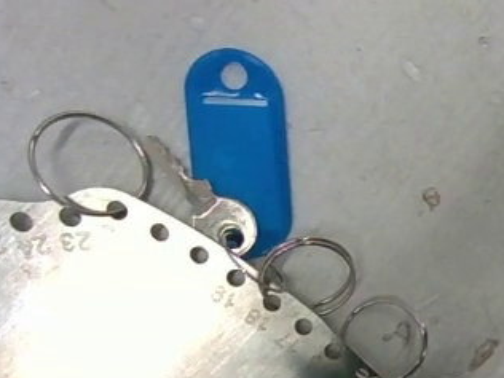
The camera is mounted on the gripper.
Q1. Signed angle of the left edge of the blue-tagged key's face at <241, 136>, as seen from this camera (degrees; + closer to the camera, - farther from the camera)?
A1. -3

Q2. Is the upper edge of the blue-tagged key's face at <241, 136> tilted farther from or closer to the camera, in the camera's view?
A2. Farther from the camera

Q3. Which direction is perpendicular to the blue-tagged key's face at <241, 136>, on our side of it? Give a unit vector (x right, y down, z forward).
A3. x=-0.05, y=-0.09, z=-0.99

